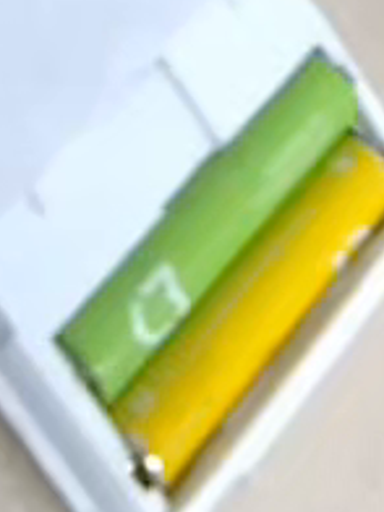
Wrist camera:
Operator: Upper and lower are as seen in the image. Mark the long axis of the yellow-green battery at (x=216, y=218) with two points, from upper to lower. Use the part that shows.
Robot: (x=347, y=70) and (x=76, y=375)
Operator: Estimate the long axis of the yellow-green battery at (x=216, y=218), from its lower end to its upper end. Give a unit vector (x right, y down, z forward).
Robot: x=0.64, y=-0.66, z=0.40
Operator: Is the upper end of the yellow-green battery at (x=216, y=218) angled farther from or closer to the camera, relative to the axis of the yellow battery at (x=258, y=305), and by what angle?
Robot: closer to the camera by 1°
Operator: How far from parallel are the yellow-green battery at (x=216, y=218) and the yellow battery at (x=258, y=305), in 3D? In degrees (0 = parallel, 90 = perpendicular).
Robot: 1°
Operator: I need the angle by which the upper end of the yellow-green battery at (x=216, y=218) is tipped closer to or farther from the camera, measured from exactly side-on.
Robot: farther from the camera by 25°
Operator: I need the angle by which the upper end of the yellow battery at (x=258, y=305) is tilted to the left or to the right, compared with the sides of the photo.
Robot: to the right by 39°
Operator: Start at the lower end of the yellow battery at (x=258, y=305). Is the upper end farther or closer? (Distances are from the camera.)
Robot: farther
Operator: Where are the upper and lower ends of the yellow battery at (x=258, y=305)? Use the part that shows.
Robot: (x=379, y=153) and (x=129, y=465)
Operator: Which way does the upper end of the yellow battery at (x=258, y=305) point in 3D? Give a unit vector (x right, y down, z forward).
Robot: x=0.62, y=-0.66, z=0.41
